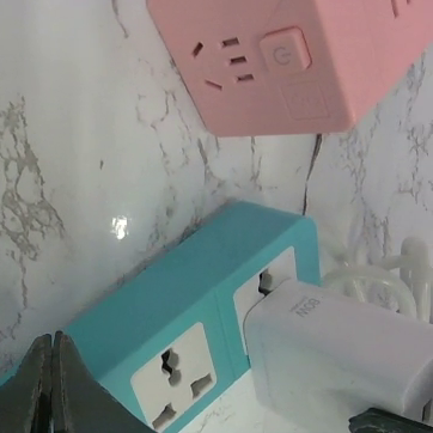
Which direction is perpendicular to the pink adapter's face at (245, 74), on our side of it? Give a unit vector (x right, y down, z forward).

x=-0.59, y=0.65, z=-0.48

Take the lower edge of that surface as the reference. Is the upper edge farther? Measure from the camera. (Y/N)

N

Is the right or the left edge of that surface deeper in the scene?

left

